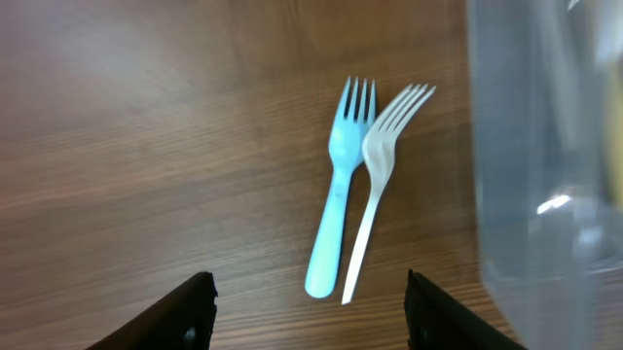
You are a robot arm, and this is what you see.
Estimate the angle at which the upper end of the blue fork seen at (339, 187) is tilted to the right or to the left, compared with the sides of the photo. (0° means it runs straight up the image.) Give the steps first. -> Ends: upper (360, 79); lower (317, 297)
Result: 11 degrees right
